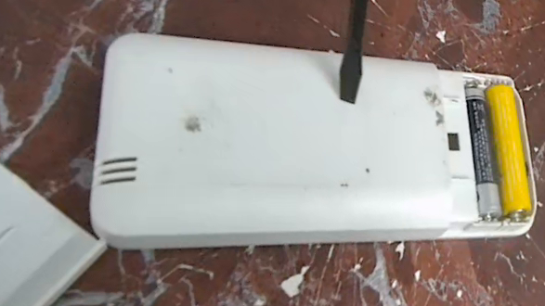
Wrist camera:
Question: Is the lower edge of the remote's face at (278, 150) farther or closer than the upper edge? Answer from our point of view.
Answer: closer

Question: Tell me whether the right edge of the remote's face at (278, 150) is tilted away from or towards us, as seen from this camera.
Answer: away

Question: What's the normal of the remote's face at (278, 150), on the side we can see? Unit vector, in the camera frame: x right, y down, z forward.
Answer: (0.15, -0.34, -0.93)

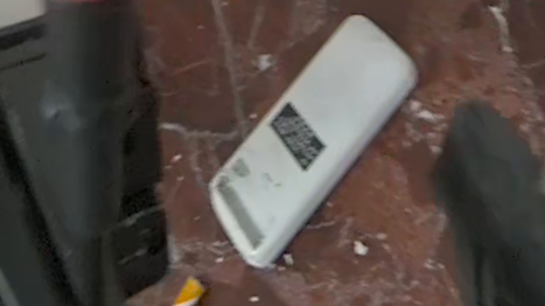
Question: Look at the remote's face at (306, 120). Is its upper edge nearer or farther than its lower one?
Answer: farther

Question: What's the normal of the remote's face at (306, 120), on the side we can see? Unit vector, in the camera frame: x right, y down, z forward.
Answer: (-0.48, -0.37, -0.80)

